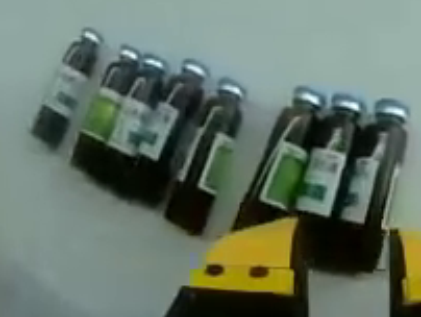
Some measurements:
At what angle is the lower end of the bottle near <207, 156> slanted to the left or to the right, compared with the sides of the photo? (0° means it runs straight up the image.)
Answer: 19 deg left
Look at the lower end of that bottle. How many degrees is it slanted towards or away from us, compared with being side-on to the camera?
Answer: 6 deg towards
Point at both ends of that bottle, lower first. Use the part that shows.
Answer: <182, 230> and <234, 81>
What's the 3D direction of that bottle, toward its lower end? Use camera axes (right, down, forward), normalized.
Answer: x=-0.35, y=0.93, z=-0.10
